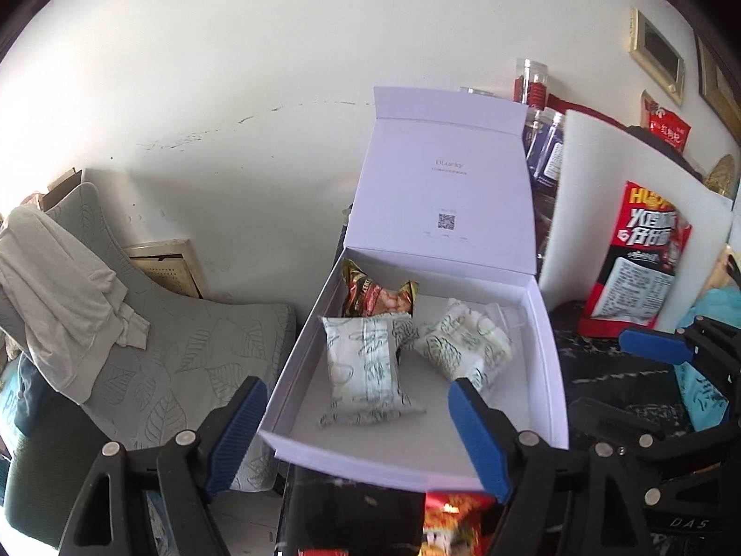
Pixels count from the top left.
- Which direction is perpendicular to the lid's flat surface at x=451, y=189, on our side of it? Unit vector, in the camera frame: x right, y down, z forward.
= x=-0.12, y=-0.32, z=-0.94
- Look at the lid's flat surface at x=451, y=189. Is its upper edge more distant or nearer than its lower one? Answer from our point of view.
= more distant
